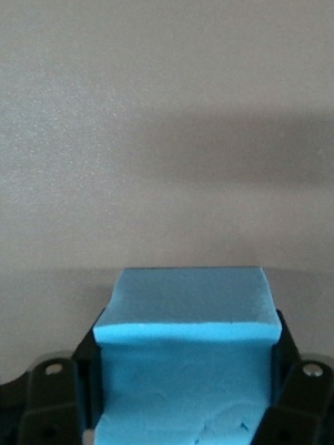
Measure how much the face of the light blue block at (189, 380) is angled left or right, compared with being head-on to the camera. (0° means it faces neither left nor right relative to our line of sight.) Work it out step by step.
Normal (right, down, forward): [-0.09, 0.13, -0.99]
Result: Left by 2 degrees
